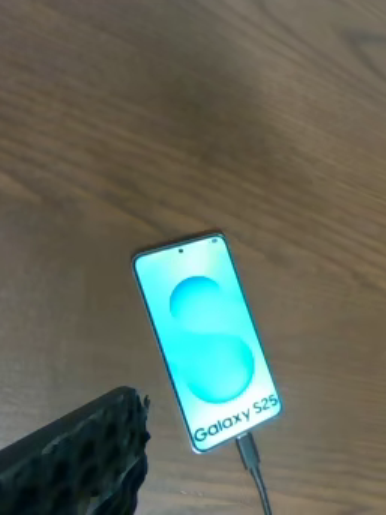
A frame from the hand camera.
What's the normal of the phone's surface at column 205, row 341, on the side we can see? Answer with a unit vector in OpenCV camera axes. (0.18, -0.18, -0.97)
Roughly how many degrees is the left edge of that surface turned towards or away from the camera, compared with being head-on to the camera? towards by 12°
